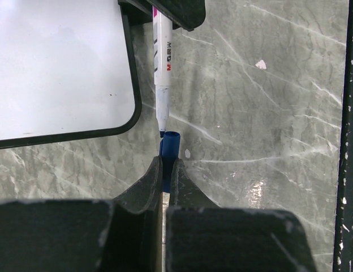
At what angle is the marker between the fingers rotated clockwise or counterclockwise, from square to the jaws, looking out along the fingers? clockwise by 1 degree
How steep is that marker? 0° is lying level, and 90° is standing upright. 30 degrees
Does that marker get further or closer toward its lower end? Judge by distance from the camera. further
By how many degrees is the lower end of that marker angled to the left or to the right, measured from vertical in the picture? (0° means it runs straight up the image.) 0 degrees
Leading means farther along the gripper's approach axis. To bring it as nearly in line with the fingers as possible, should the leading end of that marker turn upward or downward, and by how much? turn it downward by 67 degrees
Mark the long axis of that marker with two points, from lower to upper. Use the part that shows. (163, 137) and (162, 7)
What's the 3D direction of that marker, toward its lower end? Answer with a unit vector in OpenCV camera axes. x=-0.02, y=0.89, z=0.46
